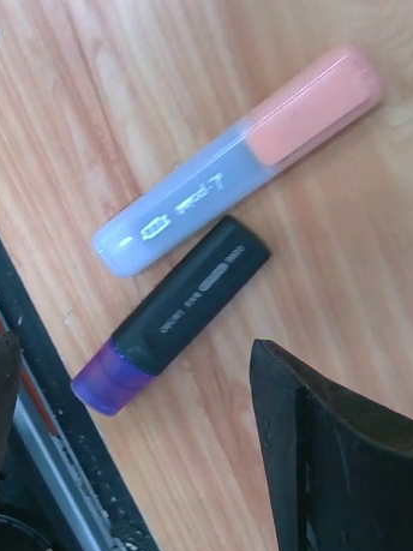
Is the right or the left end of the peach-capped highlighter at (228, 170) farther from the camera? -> The left end.
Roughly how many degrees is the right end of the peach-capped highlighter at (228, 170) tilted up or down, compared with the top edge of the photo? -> 38° up.
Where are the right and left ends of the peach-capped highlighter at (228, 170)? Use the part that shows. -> (368, 61) and (107, 265)
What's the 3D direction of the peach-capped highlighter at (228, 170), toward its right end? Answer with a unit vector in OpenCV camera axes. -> x=0.77, y=-0.54, z=-0.34
